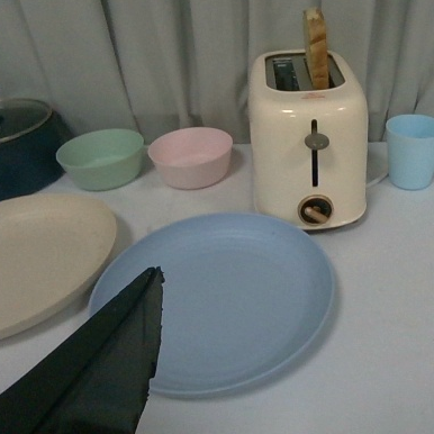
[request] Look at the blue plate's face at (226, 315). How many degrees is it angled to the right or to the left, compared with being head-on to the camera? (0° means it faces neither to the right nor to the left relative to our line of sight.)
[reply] 10° left
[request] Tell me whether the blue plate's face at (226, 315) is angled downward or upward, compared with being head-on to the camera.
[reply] Up
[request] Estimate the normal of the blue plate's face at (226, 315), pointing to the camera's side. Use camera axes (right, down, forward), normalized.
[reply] (-0.13, -0.80, -0.58)
